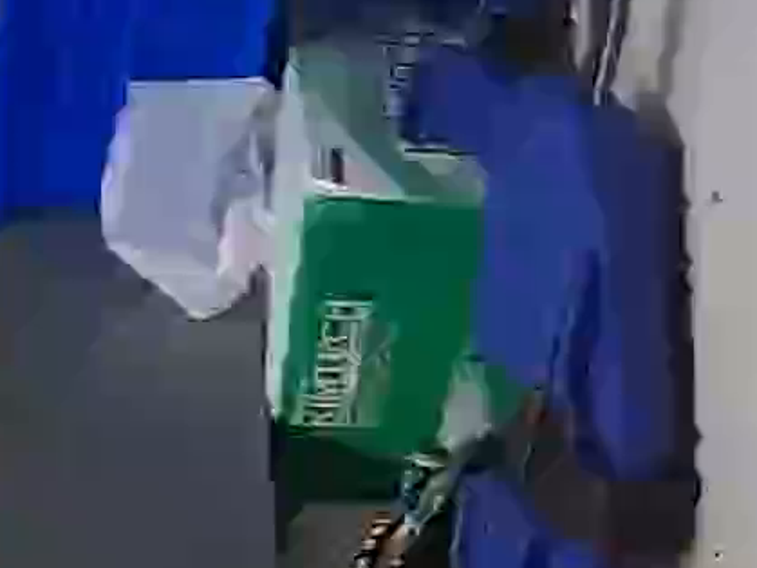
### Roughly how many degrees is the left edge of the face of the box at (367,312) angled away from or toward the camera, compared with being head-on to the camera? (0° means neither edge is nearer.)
5 degrees toward

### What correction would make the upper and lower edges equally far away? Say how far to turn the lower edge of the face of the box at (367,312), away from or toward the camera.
Turn it 37 degrees toward the camera

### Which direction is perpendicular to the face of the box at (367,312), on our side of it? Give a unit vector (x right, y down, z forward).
x=0.07, y=0.59, z=-0.81

